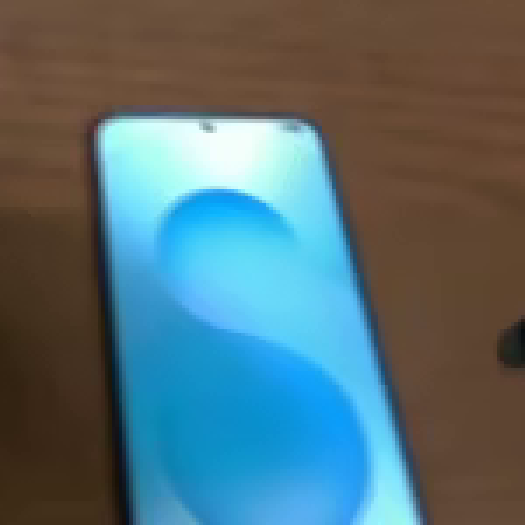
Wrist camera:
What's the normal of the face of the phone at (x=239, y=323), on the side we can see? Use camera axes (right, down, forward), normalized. [0.23, -0.47, -0.85]
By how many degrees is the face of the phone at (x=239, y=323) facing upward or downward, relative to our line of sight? Upward by 26°
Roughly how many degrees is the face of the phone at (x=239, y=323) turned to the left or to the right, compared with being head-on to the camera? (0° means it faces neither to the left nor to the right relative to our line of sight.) To the right by 14°
